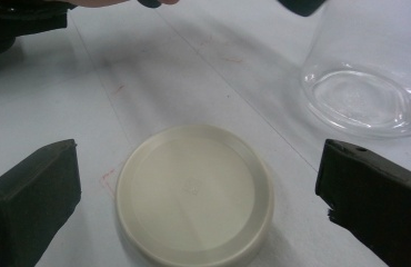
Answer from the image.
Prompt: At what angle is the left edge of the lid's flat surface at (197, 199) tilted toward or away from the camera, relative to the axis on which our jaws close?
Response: away by 5°

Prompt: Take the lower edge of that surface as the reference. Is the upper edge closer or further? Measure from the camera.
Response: further

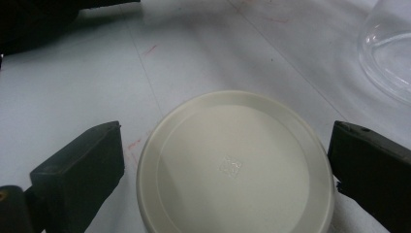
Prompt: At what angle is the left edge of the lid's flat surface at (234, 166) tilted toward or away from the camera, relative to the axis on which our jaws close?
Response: away by 4°

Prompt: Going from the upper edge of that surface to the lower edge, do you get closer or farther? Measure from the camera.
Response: closer

